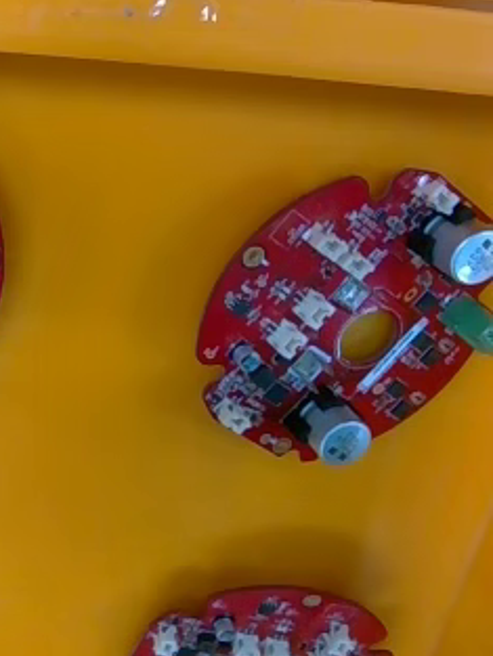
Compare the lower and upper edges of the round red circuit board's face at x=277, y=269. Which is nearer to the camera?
the upper edge
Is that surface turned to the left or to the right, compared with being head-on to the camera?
to the right
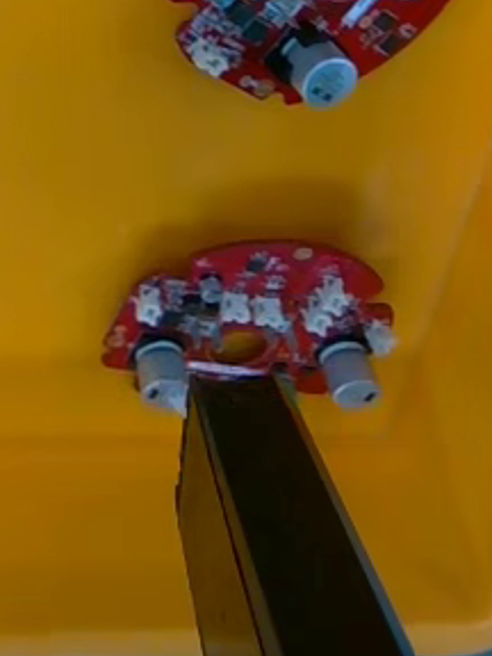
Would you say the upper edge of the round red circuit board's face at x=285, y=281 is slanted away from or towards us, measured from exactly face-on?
towards us
